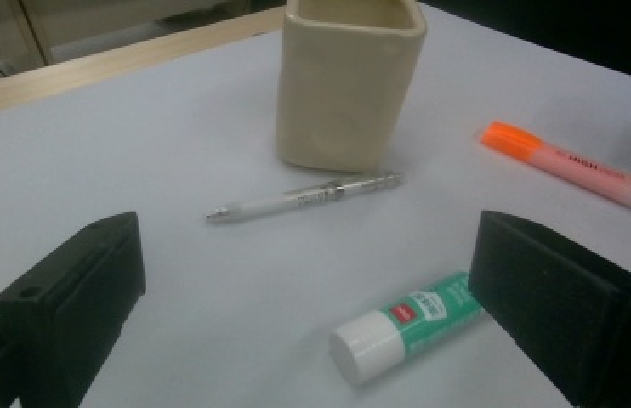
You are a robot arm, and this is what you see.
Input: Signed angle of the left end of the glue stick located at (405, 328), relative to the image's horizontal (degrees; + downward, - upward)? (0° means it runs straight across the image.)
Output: 28
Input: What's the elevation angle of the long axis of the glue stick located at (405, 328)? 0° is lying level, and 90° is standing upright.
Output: 1 deg
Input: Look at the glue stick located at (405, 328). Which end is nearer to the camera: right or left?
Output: left
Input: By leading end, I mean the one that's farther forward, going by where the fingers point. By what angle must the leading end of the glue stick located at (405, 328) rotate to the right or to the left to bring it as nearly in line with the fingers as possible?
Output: turn it 66 deg left
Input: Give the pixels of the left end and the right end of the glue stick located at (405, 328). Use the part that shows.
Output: (336, 364) and (478, 289)
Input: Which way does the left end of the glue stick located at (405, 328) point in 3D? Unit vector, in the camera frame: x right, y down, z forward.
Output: (-0.85, 0.30, -0.43)
